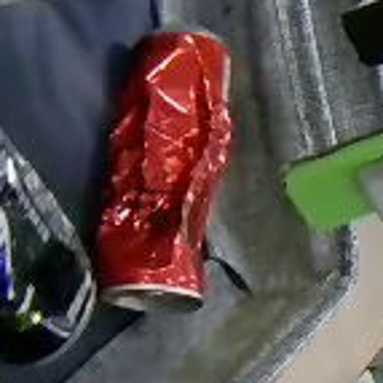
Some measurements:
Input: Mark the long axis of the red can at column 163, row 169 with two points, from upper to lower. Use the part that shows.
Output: column 196, row 31 and column 139, row 310
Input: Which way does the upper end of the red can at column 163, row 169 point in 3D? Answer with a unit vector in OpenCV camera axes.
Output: x=0.16, y=-0.91, z=0.39
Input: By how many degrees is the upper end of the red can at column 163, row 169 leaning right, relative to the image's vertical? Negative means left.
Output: 12
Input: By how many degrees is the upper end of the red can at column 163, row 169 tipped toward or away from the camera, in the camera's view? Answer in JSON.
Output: {"direction": "away", "degrees": 24}
